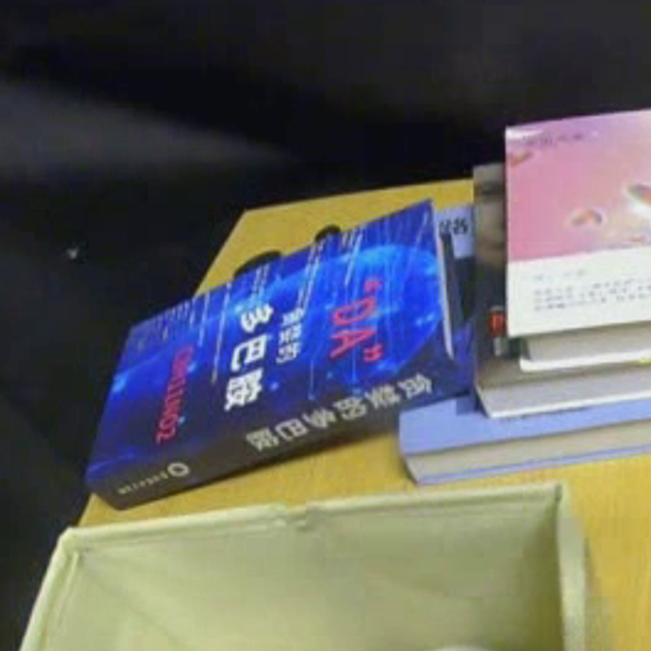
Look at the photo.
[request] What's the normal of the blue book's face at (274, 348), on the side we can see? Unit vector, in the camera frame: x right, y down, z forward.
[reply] [-0.49, -0.64, -0.59]
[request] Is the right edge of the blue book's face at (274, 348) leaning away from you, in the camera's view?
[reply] No.
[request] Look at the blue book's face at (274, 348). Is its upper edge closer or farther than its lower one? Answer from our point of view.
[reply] Farther.
